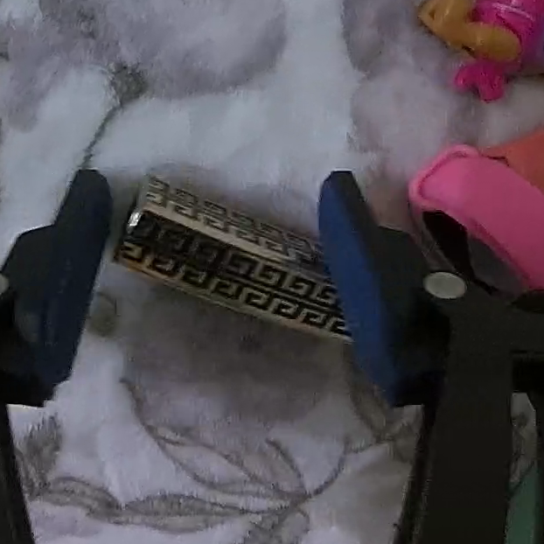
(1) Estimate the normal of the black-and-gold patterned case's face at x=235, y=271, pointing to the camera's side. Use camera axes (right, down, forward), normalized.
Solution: x=0.18, y=0.55, z=-0.82
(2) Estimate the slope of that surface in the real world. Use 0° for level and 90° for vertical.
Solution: 22 degrees.
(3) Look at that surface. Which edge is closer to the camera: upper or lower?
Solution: Upper.
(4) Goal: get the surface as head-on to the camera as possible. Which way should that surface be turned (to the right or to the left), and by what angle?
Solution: Turn it 8 degrees left.
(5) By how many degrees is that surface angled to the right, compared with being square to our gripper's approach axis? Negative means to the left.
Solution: 3
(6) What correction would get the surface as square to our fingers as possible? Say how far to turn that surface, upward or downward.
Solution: Turn it 6 degrees down.
